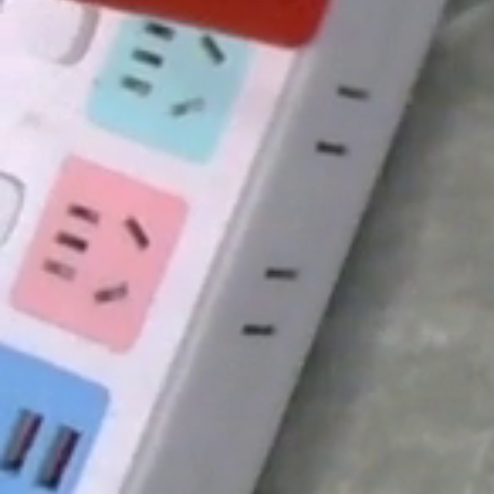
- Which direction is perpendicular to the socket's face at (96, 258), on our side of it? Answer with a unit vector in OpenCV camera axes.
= x=-0.74, y=-0.10, z=-0.67
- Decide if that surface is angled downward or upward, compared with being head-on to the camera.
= Upward
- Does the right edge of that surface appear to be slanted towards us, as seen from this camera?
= Yes
